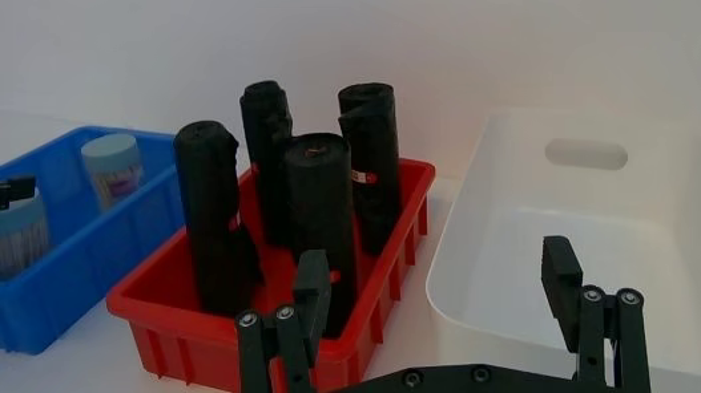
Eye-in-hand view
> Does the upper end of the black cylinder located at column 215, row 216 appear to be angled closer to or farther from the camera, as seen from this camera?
closer to the camera
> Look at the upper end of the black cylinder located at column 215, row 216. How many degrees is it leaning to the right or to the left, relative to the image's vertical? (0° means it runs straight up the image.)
12 degrees to the left
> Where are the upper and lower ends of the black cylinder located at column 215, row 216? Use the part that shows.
column 194, row 122 and column 236, row 314
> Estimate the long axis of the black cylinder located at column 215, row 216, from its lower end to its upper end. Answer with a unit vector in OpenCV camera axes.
x=-0.08, y=-0.82, z=-0.57
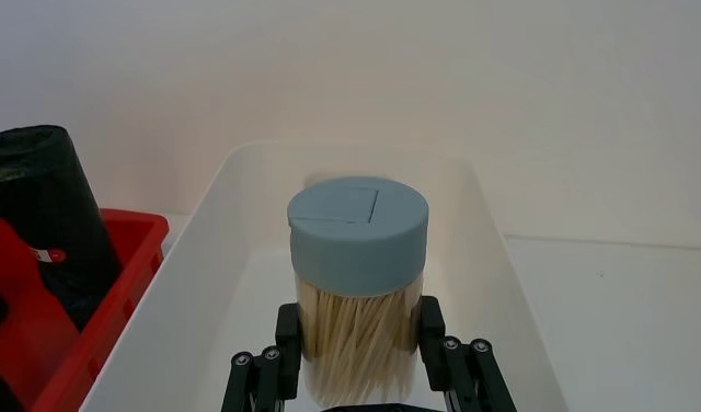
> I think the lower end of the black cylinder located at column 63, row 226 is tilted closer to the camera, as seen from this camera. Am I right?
no
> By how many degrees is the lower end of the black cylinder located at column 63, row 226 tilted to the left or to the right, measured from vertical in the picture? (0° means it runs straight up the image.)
19 degrees to the right
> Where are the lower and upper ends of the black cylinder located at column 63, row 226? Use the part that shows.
column 96, row 323 and column 30, row 126
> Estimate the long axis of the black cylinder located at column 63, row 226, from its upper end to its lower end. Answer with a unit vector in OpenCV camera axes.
x=-0.07, y=0.83, z=0.55
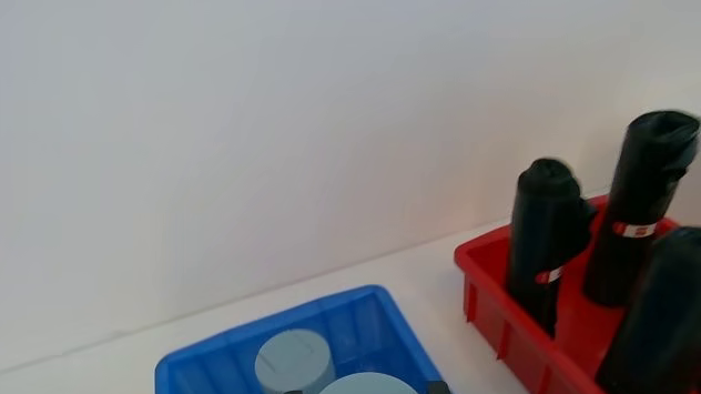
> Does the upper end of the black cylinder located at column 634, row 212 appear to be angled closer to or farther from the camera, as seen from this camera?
closer to the camera
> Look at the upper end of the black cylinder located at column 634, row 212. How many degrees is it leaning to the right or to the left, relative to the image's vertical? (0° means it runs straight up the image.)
21 degrees to the right
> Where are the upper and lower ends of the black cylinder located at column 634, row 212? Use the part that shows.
column 673, row 111 and column 600, row 303
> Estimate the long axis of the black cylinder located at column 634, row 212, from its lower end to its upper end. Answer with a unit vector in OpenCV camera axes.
x=-0.13, y=-0.82, z=-0.56
